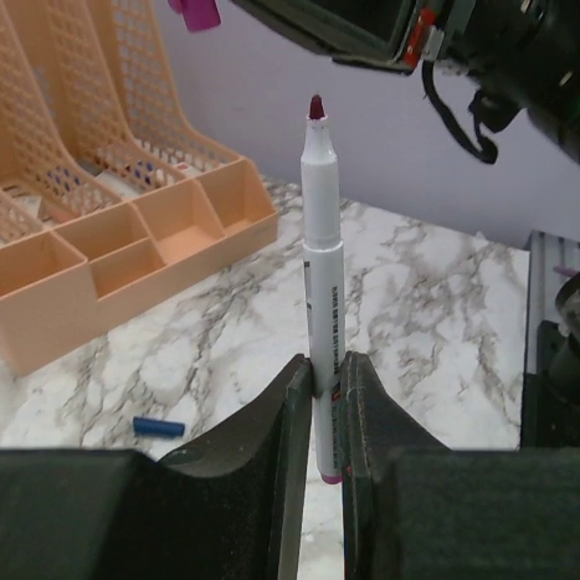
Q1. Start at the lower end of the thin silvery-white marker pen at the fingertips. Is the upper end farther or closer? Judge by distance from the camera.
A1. Closer.

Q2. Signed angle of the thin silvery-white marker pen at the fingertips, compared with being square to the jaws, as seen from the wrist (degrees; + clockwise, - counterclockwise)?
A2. 0

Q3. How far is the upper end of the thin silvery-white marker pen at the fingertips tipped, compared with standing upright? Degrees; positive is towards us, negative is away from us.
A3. -8

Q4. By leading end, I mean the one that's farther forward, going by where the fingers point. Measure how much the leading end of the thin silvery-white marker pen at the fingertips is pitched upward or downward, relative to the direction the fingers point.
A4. Upward by 73 deg.

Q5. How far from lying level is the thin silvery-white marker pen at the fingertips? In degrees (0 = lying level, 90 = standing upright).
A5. 79 deg.

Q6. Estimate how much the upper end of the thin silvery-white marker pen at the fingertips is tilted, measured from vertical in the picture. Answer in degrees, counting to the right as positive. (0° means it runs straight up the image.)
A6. -1

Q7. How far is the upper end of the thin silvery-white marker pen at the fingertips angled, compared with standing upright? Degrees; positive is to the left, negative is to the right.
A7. 8

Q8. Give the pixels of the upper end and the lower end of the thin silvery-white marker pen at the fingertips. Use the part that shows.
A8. 319,96 and 329,484

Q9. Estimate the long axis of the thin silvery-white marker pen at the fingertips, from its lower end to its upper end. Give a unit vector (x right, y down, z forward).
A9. (-0.06, -0.85, -0.52)

